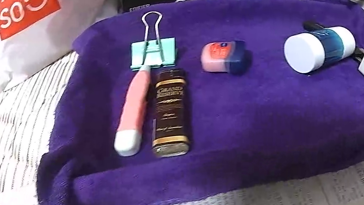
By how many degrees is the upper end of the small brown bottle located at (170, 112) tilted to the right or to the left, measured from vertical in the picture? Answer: To the left by 1 degree
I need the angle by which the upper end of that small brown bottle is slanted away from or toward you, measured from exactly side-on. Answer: Away from me by 44 degrees
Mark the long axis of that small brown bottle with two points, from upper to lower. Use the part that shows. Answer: (170, 68) and (171, 156)
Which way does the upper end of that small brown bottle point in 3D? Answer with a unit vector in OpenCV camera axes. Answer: (-0.05, -0.72, 0.70)
